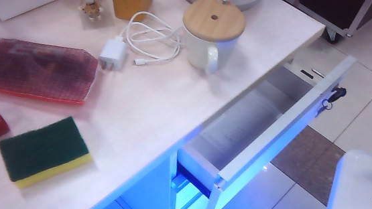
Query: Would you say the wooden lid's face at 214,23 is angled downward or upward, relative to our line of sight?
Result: upward
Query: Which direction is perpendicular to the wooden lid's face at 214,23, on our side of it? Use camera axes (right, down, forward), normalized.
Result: [0.06, -0.64, -0.76]
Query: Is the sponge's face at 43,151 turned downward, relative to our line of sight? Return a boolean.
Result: false
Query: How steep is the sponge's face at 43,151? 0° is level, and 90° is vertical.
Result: 0°
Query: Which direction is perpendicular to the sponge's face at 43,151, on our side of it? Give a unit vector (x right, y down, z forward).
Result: [0.08, -0.64, -0.76]
